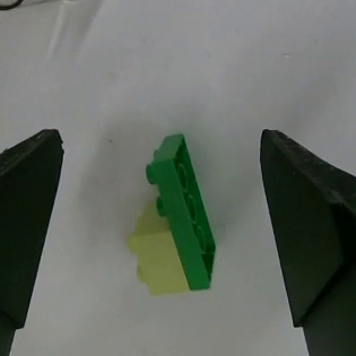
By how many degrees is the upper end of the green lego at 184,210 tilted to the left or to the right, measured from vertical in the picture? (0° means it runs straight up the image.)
17° to the left.
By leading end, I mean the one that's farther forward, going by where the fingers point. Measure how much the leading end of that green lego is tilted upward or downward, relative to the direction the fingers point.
46° upward.
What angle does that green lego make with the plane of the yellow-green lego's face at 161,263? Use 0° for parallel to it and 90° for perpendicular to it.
4°.
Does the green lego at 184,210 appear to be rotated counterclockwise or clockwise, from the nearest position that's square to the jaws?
Counterclockwise.
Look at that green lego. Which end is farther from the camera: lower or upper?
The lower end.
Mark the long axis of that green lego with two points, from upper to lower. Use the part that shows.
162,137 and 207,288
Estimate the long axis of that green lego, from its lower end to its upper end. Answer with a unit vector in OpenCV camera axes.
(-0.27, -0.92, -0.29)
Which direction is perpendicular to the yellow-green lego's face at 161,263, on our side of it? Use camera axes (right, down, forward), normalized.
(-0.21, 0.43, -0.88)
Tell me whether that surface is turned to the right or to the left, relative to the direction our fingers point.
To the left.
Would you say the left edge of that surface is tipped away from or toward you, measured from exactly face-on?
Away from me.
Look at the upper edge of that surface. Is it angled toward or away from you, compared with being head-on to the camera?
Toward me.
